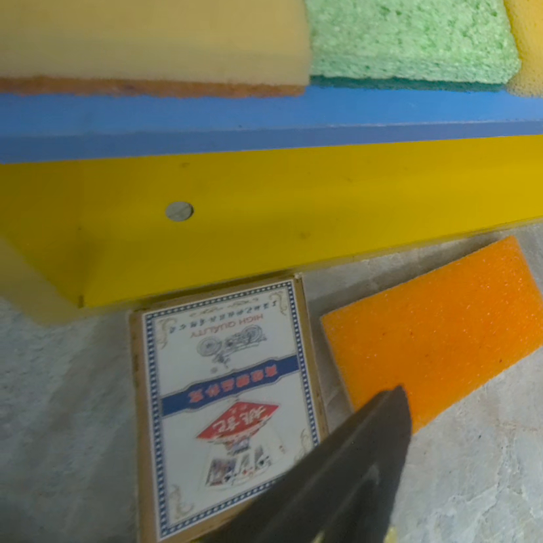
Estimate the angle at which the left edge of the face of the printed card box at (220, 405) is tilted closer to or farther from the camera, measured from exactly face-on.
3 degrees farther from the camera

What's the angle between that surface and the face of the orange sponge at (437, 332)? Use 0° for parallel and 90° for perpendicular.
1 degree

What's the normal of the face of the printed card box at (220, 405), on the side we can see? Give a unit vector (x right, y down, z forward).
x=0.01, y=-0.31, z=-0.95

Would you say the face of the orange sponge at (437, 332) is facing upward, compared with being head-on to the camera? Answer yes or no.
yes

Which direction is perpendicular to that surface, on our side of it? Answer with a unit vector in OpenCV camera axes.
x=0.01, y=-0.29, z=-0.96

